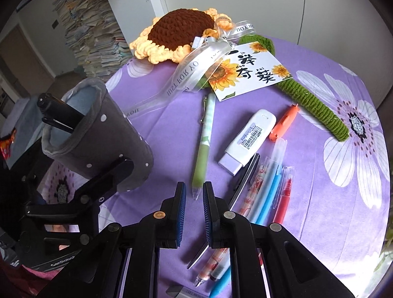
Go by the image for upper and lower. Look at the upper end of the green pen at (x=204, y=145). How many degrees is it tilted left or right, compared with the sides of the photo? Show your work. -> Ends: upper (x=212, y=92); lower (x=195, y=199)
Result: 9° right
